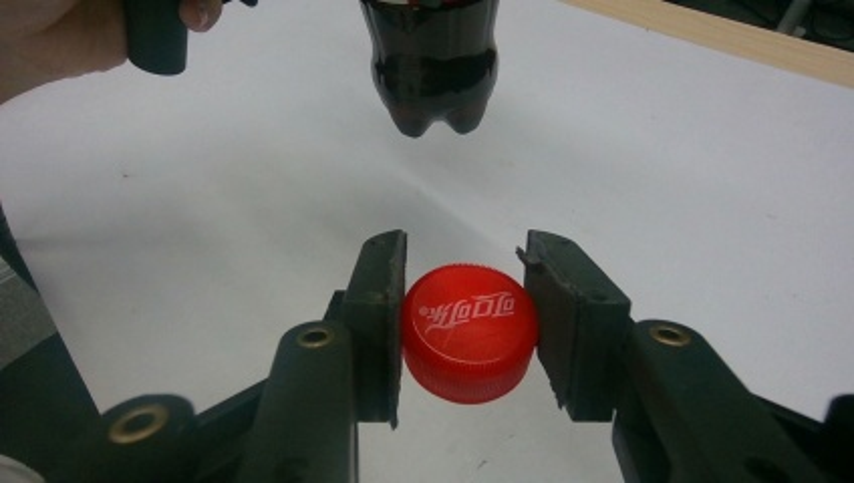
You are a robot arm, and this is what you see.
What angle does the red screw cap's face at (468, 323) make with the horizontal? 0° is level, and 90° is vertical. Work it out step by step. Normal (right, down, forward): x=0.01, y=-0.70, z=-0.71
Up: x=-0.09, y=-0.59, z=-0.80
Result: 10 degrees.
